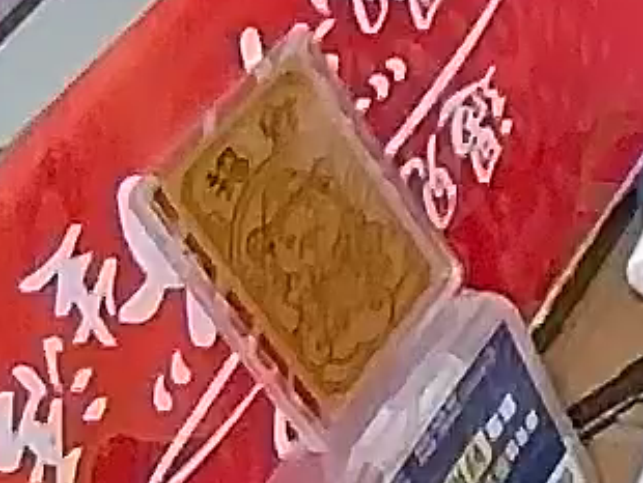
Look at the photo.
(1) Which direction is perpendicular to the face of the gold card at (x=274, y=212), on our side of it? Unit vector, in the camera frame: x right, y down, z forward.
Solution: x=0.70, y=0.03, z=-0.72
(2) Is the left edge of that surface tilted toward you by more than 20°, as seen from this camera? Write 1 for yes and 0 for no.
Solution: 1
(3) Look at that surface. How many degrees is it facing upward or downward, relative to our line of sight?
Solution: 2° down
